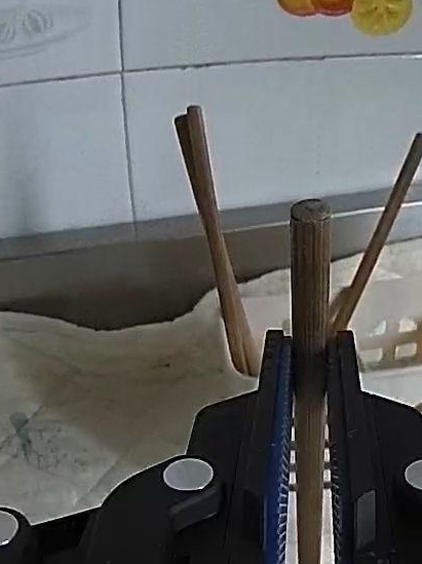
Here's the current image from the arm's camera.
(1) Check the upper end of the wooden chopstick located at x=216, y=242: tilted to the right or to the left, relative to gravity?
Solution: Left.
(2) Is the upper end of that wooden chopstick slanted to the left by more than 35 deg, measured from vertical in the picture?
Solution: No.
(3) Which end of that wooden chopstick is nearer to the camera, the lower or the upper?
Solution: Upper.
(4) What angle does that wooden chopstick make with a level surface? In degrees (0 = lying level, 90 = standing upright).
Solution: 67 deg.
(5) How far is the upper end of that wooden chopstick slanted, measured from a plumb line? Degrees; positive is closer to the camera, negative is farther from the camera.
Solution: -20
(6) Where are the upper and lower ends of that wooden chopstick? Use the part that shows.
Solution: x=185, y=107 and x=249, y=377
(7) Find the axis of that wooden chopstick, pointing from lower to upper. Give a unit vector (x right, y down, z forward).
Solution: x=-0.23, y=-0.93, z=-0.28
